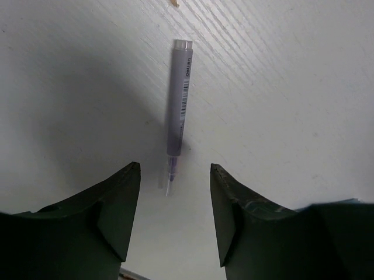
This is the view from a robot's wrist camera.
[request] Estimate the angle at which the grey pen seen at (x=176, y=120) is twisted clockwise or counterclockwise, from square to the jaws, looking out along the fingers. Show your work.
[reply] Ends: upper (x=183, y=40); lower (x=170, y=195)
Axis, lower to upper (right, down, forward): [0.10, -0.88, -0.47]
Fingers: [0.00, -0.77, 0.64]
Result: 6° clockwise
